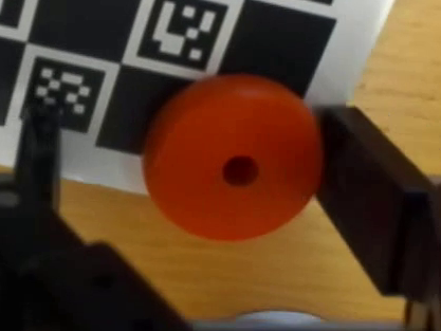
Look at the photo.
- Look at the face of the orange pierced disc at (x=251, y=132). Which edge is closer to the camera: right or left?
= Left
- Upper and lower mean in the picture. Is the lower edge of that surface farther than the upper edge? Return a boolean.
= True
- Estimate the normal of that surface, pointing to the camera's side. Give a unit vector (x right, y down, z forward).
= x=0.23, y=0.50, z=-0.83
